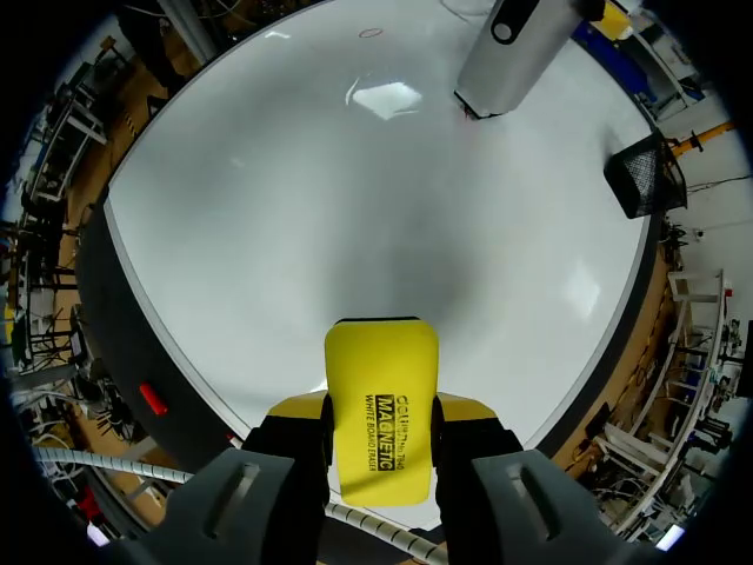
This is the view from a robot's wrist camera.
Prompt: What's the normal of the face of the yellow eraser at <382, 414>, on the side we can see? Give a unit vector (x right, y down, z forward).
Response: [-0.03, -0.10, -0.99]

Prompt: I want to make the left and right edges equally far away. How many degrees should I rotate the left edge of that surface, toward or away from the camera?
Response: 0°

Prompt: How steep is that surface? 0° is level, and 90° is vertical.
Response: 5°

